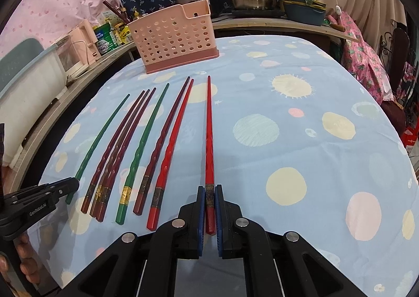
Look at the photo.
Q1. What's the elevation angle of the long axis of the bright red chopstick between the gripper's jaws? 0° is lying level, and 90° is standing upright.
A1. 3°

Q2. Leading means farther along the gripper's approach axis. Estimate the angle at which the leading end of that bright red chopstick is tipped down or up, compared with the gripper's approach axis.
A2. up by 34°

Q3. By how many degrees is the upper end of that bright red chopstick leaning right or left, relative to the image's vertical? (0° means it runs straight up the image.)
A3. 0°

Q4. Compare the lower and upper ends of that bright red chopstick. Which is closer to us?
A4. lower

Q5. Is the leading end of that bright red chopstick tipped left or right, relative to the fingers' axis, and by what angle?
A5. left by 1°

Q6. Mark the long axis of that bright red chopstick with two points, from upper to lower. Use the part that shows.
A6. (209, 75) and (210, 235)

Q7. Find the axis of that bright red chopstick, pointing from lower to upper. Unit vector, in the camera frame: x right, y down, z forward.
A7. (-0.01, -0.74, 0.67)

